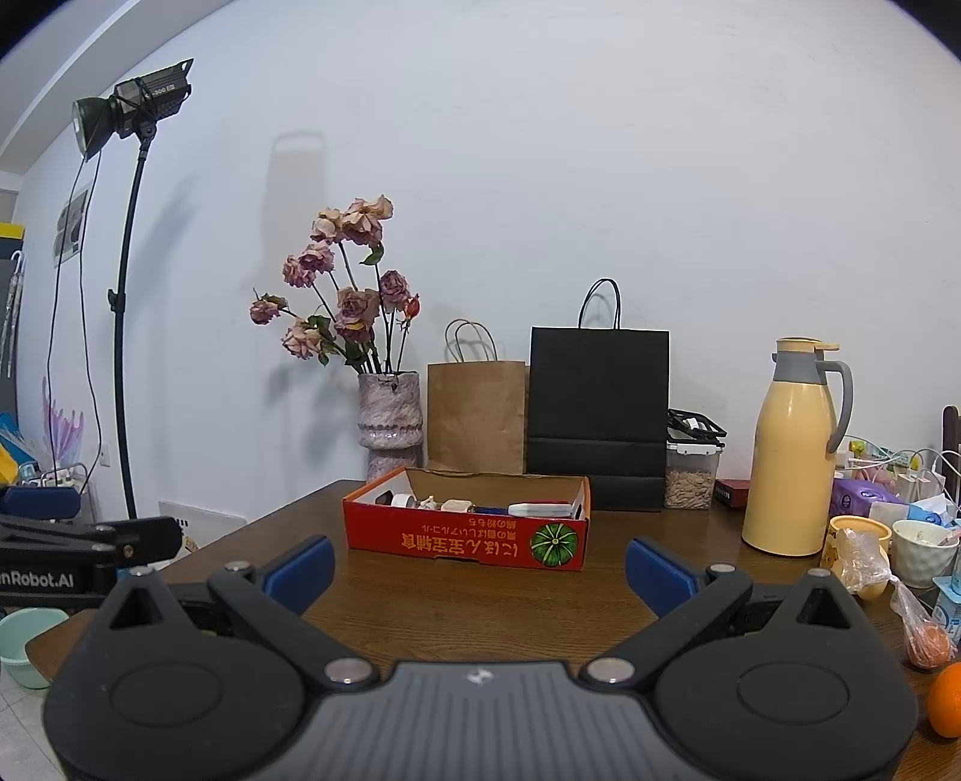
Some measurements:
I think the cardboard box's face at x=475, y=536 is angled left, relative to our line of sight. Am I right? yes
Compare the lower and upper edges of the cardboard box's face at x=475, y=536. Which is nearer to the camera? the upper edge
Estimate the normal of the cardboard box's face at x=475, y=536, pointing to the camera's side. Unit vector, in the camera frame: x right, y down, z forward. x=-0.19, y=0.09, z=-0.98
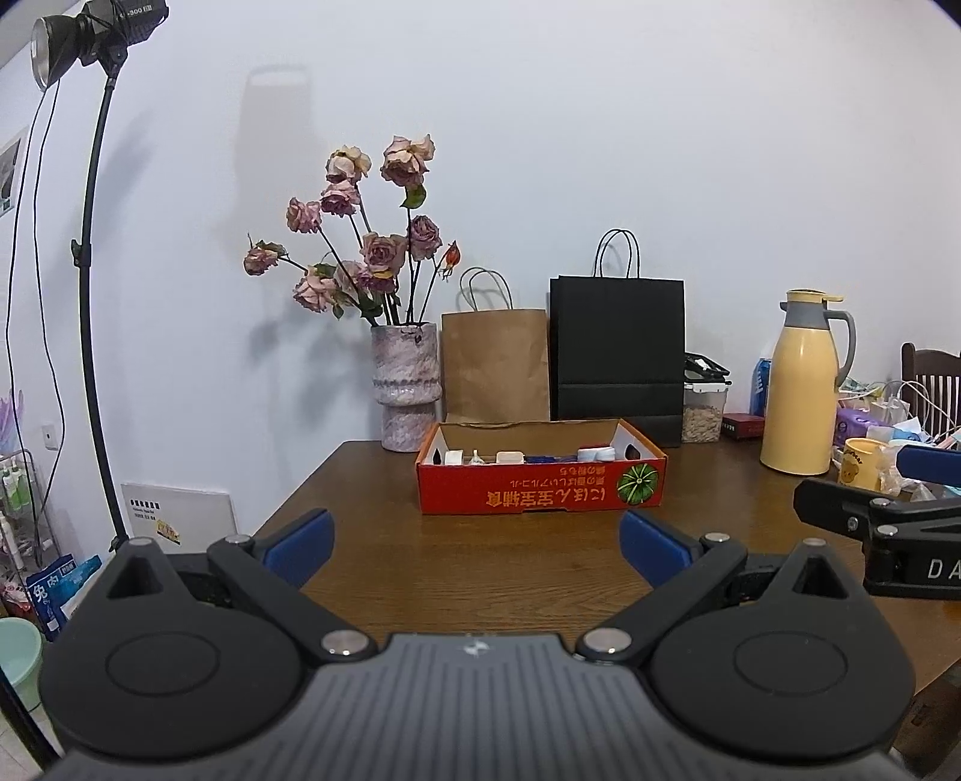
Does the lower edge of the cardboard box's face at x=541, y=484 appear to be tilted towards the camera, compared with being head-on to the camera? no
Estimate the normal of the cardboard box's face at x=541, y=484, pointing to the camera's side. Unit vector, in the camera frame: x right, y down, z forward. x=0.01, y=0.20, z=-0.98
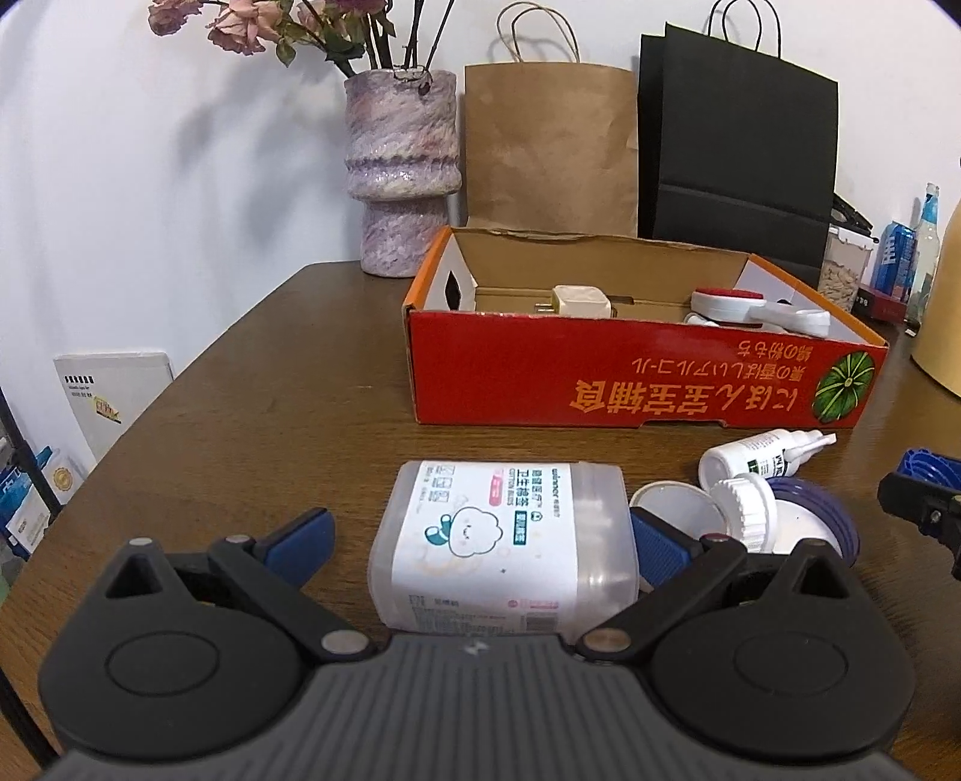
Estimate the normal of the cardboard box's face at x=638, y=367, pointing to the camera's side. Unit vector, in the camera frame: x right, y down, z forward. x=-0.02, y=0.57, z=-0.82
